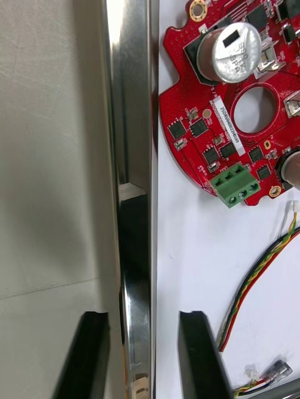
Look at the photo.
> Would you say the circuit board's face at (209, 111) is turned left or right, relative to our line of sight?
Right
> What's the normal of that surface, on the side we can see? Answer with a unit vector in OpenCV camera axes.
(0.23, 0.39, -0.89)
